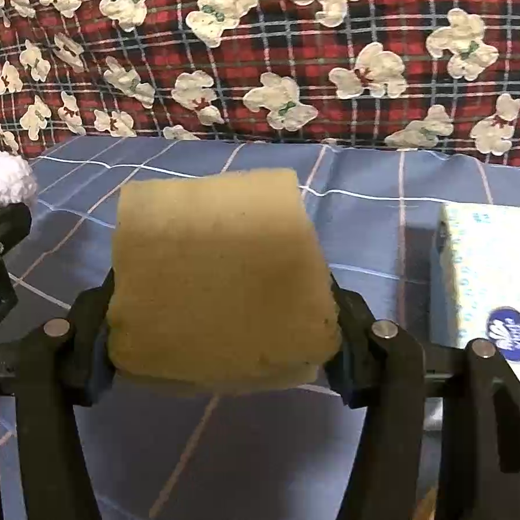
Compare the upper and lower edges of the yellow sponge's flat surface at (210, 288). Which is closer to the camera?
the lower edge
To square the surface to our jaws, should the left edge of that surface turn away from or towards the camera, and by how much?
turn it 5° towards the camera
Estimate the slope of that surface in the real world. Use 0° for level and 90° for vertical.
18°
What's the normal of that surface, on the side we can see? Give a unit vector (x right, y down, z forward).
(0.02, -0.48, -0.88)
